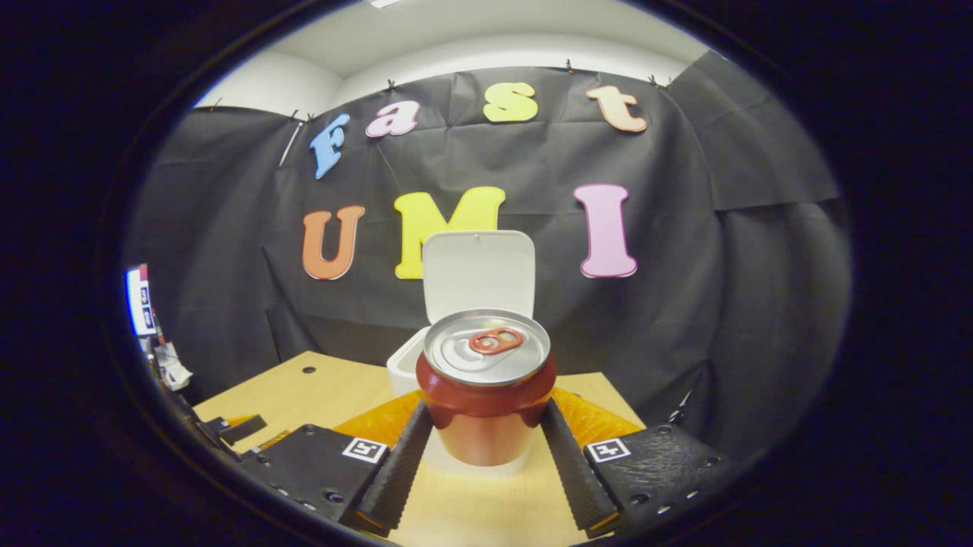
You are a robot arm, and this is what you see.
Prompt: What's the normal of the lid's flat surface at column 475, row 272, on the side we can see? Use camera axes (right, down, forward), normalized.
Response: [-0.09, 0.14, -0.99]

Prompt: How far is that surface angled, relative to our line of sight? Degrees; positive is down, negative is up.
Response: 8

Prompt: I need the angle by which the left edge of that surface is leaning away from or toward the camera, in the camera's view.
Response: 8° away from the camera

